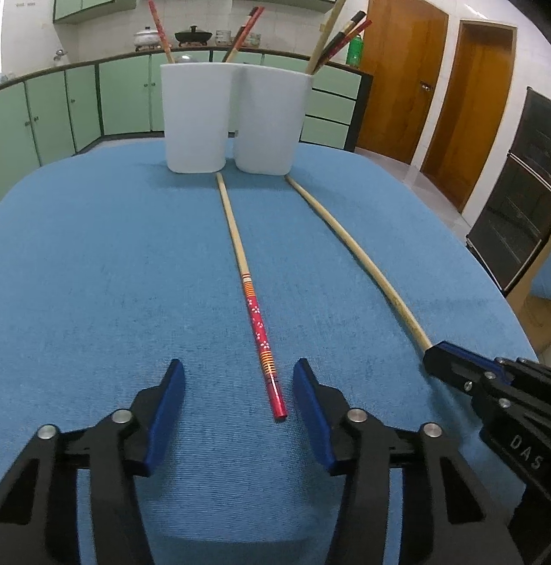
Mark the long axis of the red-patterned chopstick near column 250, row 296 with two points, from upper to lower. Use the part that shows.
column 218, row 172 and column 281, row 420

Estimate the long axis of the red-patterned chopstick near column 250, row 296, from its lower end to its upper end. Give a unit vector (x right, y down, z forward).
[-0.25, -0.75, 0.61]

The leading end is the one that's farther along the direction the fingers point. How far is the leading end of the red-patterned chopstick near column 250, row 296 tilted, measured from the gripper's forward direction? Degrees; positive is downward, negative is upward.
-37

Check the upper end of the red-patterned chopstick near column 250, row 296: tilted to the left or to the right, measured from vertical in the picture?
Left

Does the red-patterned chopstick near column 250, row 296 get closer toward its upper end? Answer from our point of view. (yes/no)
No

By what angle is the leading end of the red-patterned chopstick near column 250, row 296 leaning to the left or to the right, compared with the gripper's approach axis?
12 deg left

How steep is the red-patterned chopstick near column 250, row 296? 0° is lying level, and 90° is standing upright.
1 deg

